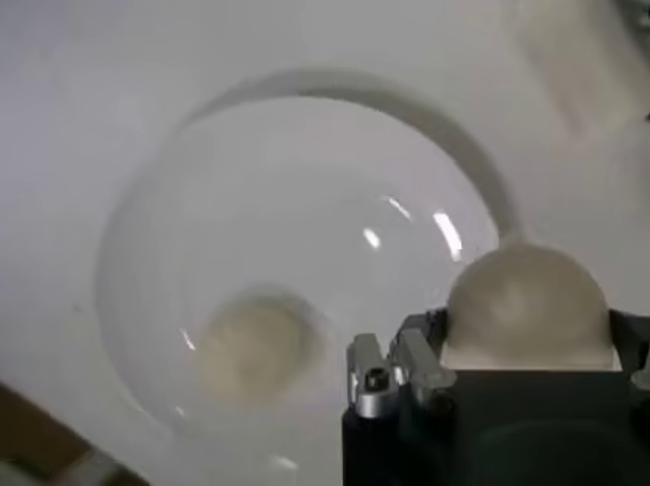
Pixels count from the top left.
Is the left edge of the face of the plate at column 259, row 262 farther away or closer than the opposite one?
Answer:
Farther away
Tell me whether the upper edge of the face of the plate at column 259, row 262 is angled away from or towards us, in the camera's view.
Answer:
Towards us
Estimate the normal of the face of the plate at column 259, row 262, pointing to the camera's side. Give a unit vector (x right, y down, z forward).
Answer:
(-0.08, 0.29, -0.95)
